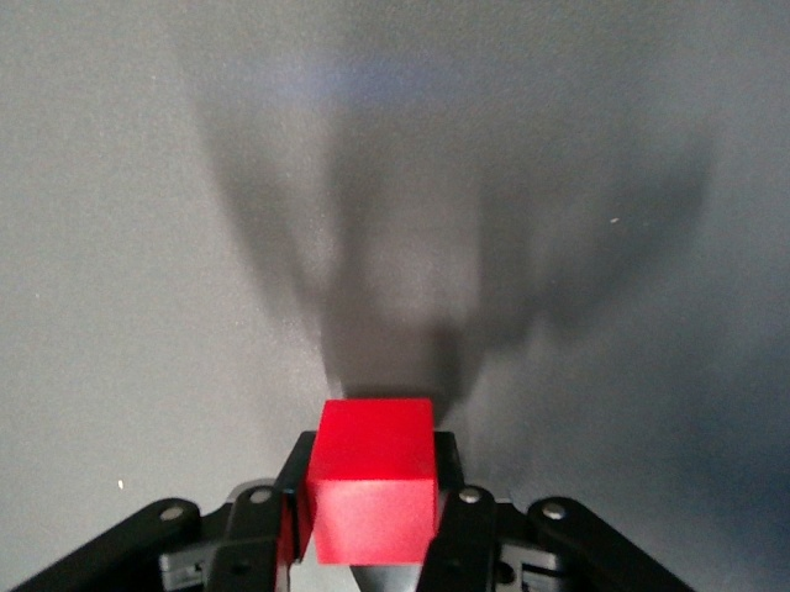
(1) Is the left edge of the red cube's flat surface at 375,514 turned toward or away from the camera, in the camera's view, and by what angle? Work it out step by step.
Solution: Normal (right, down, forward): [0.00, 0.33, -0.94]
Result: 3° away
